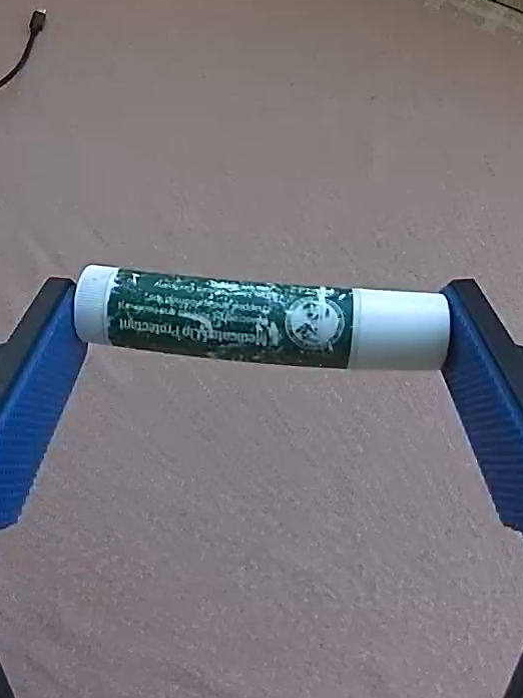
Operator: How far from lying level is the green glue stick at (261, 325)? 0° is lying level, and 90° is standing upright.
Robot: 0°
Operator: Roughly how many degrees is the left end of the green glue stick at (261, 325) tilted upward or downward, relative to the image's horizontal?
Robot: 6° up
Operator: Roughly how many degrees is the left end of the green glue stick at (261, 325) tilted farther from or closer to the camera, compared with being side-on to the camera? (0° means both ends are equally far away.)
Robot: 2° farther
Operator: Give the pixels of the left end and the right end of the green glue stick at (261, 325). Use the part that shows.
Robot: (74, 299) and (448, 338)
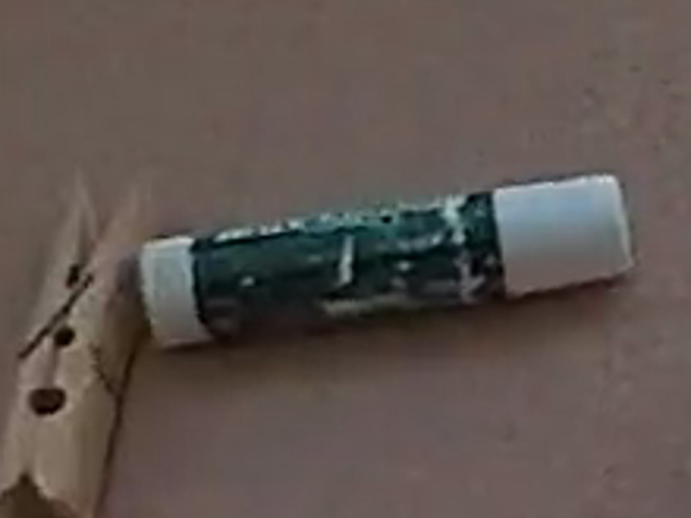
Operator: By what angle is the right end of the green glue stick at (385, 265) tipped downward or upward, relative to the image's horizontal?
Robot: 8° up
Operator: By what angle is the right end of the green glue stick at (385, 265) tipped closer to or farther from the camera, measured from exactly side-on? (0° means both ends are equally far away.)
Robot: 1° closer
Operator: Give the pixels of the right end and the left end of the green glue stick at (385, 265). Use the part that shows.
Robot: (629, 229) and (142, 301)
